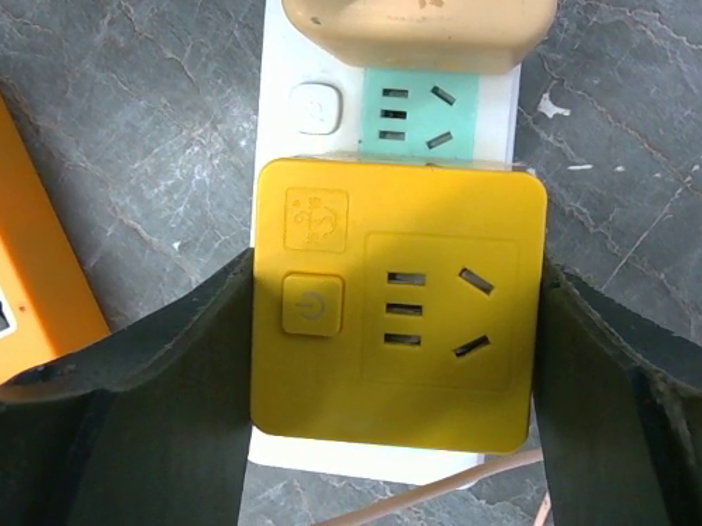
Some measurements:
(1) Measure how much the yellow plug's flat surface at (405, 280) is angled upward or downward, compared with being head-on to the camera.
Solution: downward by 11°
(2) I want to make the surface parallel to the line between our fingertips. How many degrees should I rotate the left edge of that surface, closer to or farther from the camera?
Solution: turn it closer to the camera by 3°
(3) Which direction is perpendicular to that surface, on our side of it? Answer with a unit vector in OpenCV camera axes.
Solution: (-0.13, 0.17, -0.98)
